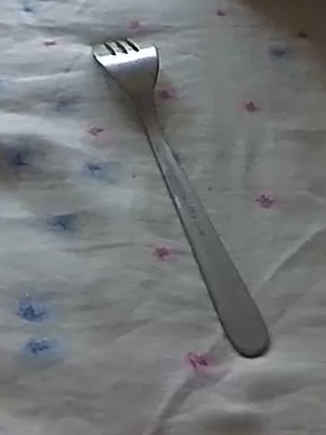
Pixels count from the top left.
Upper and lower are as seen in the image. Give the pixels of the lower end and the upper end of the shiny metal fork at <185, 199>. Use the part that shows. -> <257, 357> and <113, 37>
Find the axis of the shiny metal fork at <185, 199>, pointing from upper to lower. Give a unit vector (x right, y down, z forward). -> (0.29, 0.74, -0.61)
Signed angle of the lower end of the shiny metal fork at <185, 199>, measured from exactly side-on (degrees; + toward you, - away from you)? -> 41
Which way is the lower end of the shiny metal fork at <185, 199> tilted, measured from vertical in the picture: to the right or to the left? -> Right
